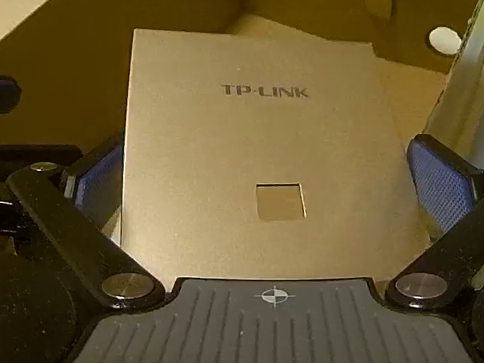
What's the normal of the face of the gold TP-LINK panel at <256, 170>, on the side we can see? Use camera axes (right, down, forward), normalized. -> x=0.14, y=-0.31, z=-0.94
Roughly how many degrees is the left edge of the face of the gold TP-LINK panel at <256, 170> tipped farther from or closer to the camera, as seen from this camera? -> 10 degrees closer to the camera.
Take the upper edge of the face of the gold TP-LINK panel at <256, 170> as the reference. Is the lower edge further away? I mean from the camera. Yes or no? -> No.
